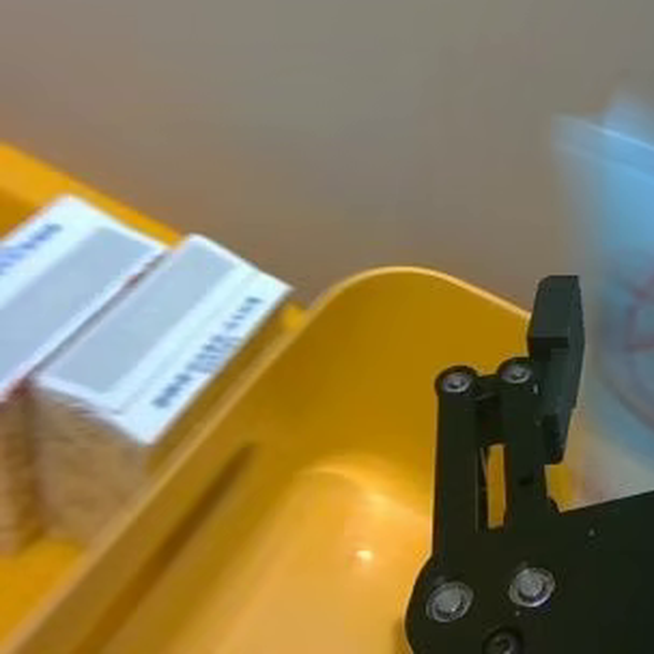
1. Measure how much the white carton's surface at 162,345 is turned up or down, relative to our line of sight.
up by 30 degrees
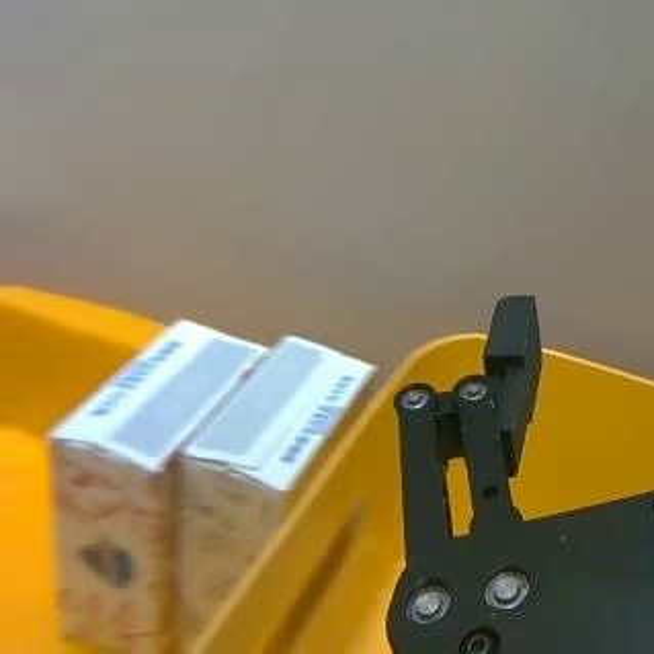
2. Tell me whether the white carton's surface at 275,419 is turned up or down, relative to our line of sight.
up
